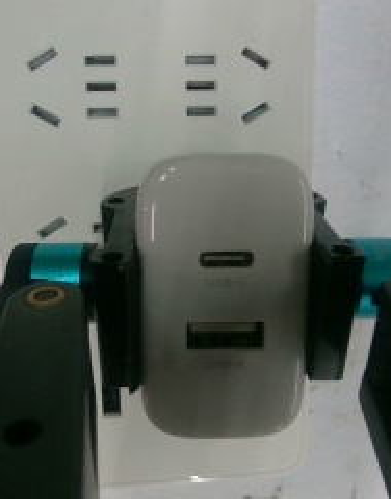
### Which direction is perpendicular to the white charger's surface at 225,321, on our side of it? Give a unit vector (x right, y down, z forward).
[0.05, 0.16, -0.99]

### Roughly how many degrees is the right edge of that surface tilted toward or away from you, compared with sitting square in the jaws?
0 deg

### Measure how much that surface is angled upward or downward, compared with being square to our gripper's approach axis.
up by 9 deg

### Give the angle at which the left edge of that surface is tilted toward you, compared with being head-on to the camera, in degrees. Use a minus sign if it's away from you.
7

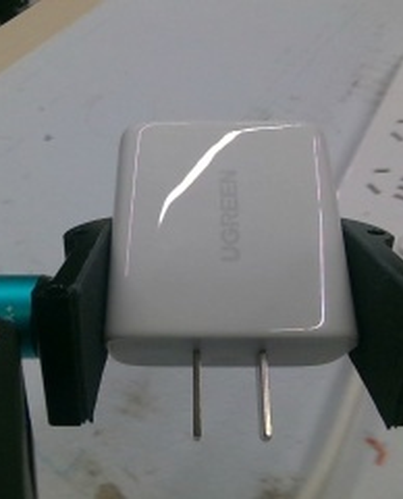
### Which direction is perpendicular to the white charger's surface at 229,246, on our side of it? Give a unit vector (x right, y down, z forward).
[-0.01, -0.44, -0.90]

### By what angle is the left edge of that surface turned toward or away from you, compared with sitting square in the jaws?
away by 3 deg

